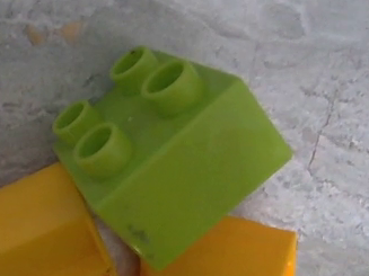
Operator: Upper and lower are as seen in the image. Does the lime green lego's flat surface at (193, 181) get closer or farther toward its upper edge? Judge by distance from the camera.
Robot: closer
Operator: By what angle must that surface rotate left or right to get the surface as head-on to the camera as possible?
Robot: turn it left by 31 degrees
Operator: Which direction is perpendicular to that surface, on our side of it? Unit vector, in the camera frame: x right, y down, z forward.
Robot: x=0.46, y=0.32, z=-0.83
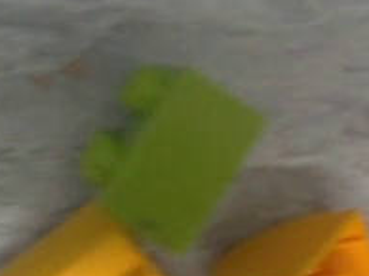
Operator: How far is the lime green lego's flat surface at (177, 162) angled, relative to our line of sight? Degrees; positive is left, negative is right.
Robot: -8
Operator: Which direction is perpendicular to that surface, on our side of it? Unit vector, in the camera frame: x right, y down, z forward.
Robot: x=0.14, y=0.09, z=-0.99
